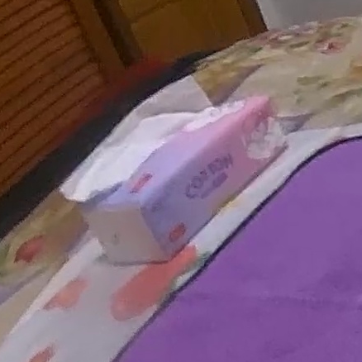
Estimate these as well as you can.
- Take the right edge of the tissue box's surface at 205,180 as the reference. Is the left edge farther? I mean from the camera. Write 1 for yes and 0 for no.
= 0
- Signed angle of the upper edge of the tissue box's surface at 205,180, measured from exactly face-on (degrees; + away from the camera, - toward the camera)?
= 2
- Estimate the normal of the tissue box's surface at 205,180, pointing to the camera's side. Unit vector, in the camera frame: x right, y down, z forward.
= x=0.62, y=-0.04, z=-0.79
